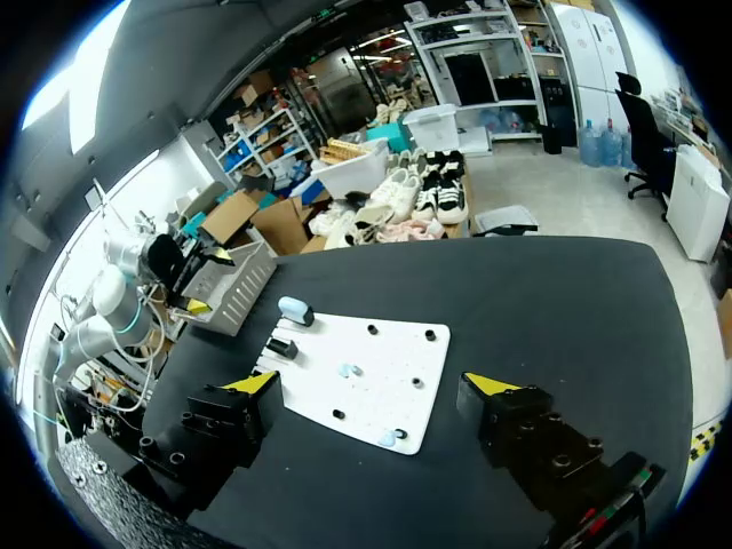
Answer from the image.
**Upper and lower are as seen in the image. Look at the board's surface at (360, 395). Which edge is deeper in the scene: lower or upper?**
the upper edge

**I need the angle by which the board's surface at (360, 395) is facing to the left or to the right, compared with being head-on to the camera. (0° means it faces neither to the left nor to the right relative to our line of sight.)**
to the left by 26 degrees

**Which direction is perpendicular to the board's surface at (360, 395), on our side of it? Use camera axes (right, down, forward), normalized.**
(-0.41, -0.66, -0.63)

